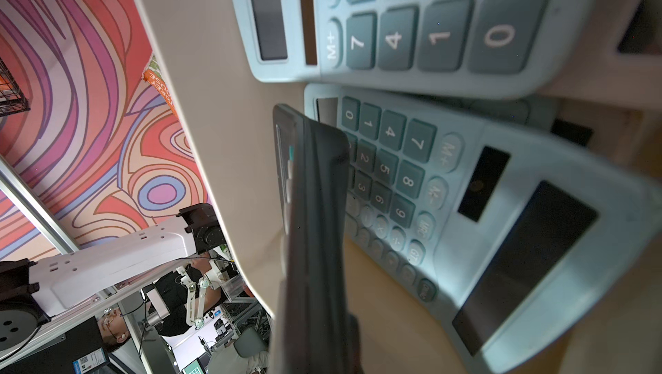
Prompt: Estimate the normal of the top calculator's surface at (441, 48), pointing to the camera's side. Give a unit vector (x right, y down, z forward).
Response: (-0.62, 0.40, -0.67)

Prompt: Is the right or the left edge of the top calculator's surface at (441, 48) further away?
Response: left

